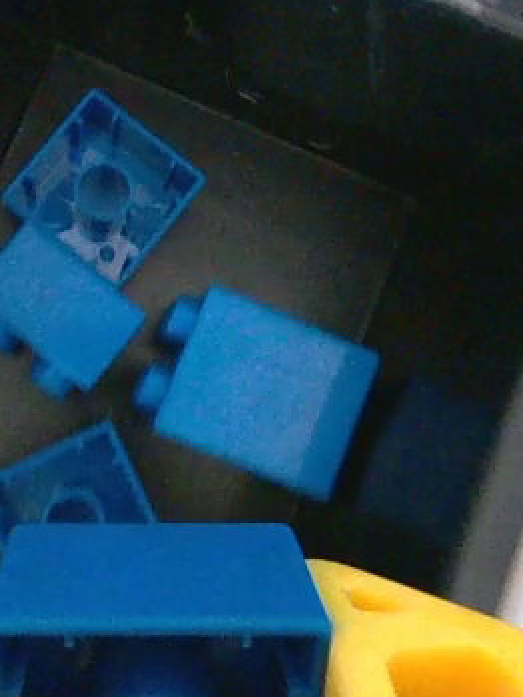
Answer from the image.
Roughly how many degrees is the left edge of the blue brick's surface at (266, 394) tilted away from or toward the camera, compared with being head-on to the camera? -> toward by 12 degrees
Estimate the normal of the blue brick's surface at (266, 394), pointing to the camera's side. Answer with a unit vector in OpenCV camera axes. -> x=0.20, y=-0.06, z=-0.98
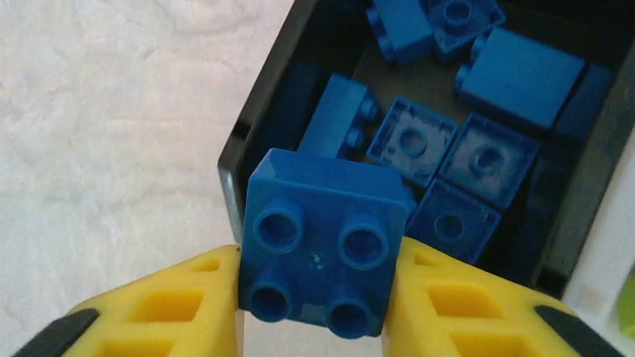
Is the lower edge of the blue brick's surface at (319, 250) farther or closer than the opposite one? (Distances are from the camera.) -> farther
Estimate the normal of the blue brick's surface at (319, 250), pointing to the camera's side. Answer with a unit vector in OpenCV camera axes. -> x=-0.08, y=0.34, z=-0.94
